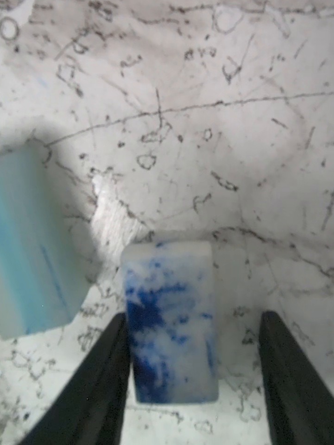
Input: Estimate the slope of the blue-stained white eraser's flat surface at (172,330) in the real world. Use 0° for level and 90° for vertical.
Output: 0 degrees
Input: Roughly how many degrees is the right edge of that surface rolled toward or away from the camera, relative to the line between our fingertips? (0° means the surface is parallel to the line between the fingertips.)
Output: toward the camera by 1 degree
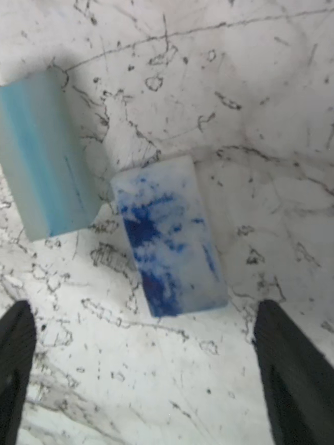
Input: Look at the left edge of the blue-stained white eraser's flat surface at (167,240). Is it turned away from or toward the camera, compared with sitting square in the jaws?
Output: away from the camera
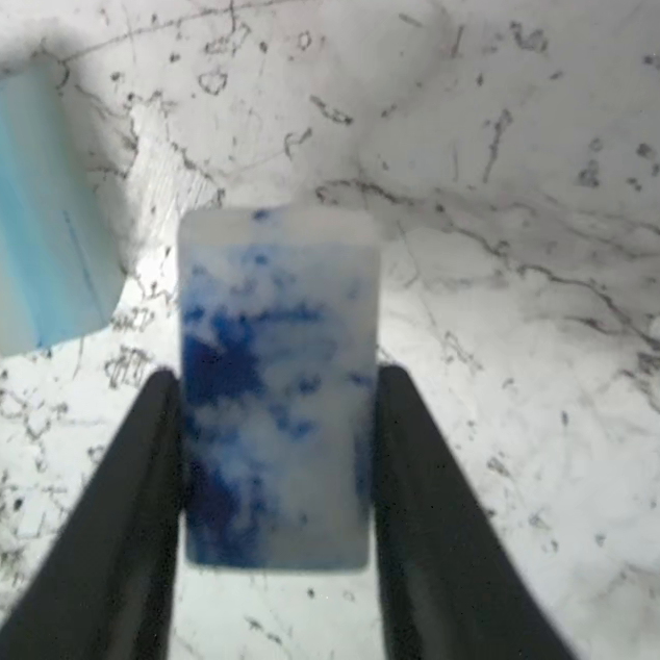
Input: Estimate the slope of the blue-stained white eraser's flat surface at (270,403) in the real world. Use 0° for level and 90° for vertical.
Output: 5 degrees
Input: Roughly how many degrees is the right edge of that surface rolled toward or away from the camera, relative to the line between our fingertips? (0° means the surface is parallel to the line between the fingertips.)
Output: away from the camera by 2 degrees
